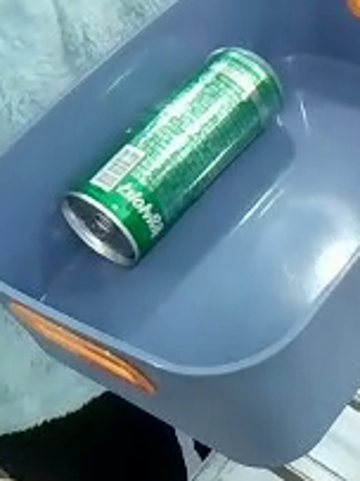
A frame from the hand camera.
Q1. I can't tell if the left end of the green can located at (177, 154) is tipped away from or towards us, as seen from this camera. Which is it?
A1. towards

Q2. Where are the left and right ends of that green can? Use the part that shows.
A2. (89, 246) and (270, 66)

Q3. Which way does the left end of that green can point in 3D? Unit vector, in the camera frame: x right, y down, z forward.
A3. (-0.61, 0.68, -0.41)

